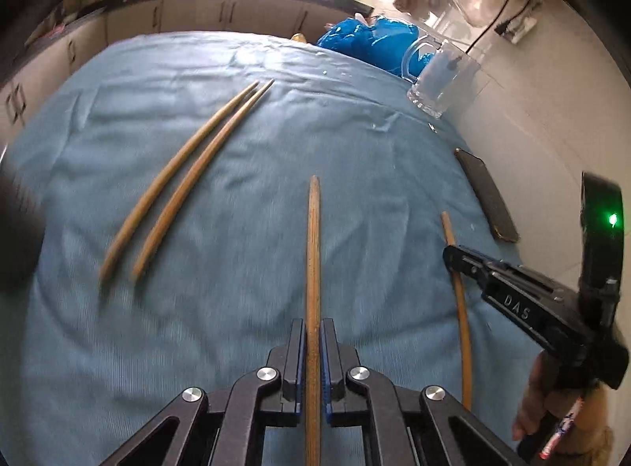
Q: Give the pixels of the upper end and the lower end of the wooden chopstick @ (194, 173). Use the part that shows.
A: (273, 80) and (135, 280)
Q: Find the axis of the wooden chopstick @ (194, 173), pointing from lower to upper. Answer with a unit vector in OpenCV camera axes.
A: x=0.19, y=-0.81, z=0.56
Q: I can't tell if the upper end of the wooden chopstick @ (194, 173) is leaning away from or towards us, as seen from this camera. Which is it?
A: away from us
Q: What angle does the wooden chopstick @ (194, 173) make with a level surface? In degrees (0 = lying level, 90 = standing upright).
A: 0°
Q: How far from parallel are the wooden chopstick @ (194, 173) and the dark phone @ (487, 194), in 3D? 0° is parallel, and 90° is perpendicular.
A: 24°
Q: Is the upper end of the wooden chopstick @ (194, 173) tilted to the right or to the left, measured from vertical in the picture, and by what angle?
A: to the right by 34°
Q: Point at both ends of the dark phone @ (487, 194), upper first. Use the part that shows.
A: (458, 147) and (511, 244)
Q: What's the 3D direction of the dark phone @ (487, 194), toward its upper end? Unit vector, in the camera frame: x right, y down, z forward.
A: x=-0.21, y=-0.87, z=0.44
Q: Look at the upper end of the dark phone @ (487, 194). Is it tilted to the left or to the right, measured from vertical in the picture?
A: to the left
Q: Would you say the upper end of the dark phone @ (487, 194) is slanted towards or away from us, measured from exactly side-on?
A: away from us
